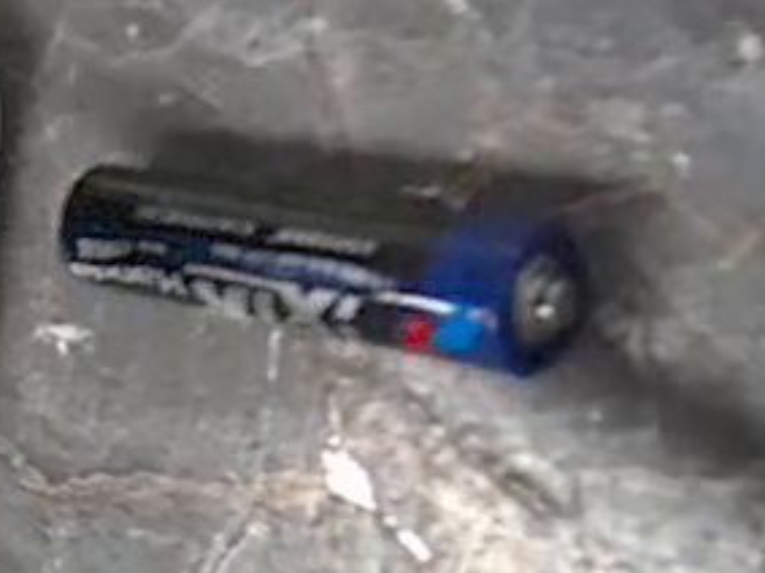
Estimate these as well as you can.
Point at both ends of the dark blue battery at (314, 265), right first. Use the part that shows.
(588, 316) and (61, 218)
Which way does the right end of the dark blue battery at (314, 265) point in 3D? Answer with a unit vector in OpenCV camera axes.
(0.80, 0.16, -0.57)
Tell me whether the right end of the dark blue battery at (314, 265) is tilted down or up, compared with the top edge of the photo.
Down.
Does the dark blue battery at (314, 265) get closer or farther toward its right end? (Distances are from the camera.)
Closer.
